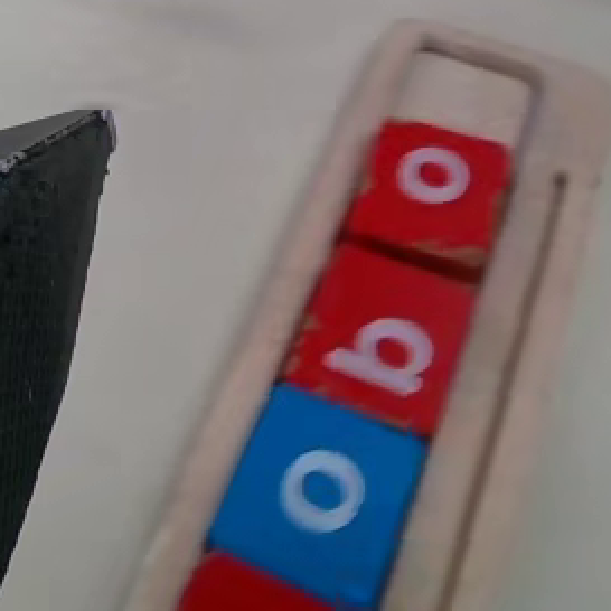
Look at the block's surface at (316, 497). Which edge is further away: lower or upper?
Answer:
The upper edge.
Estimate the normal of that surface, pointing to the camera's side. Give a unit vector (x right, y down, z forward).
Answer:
(0.00, -0.36, -0.93)
